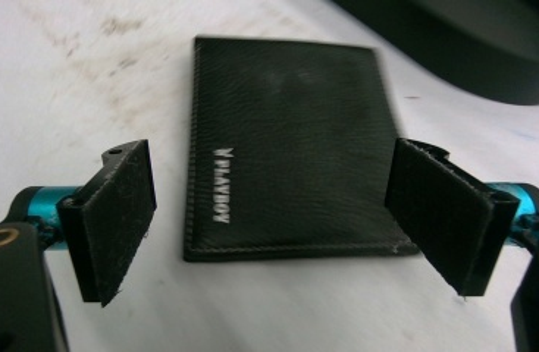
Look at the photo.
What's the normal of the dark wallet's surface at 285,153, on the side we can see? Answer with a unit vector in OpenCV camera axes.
x=0.18, y=-0.47, z=-0.87
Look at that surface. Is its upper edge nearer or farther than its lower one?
farther
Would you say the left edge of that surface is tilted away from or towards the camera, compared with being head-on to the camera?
towards
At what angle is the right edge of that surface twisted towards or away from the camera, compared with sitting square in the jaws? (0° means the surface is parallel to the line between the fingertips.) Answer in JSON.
{"direction": "away", "degrees": 6}
